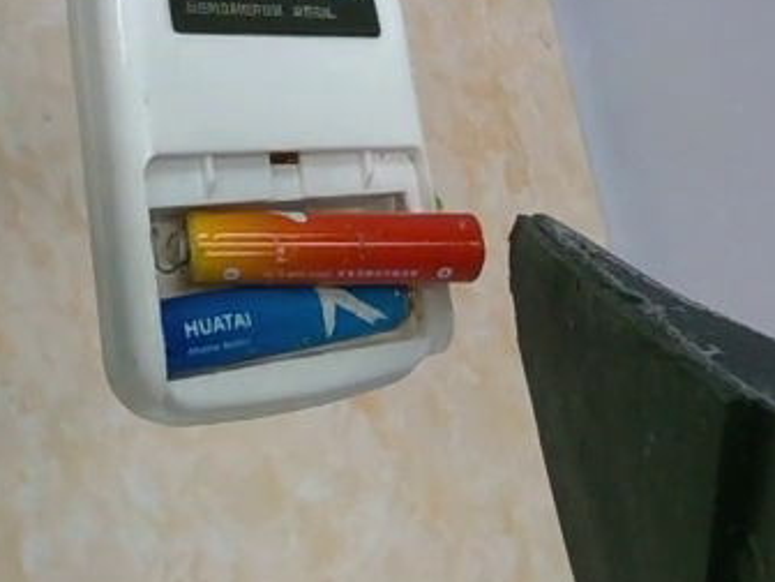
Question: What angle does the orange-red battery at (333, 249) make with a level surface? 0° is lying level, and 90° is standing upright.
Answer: 17°

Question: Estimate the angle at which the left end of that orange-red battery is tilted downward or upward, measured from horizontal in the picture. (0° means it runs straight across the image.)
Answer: 0°

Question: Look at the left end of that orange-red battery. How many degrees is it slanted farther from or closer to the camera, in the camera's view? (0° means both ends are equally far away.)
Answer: 25° closer to the camera

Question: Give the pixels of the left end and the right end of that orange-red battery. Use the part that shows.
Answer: (187, 249) and (483, 249)

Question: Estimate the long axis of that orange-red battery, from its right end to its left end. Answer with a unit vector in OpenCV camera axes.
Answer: x=-0.89, y=0.02, z=-0.46

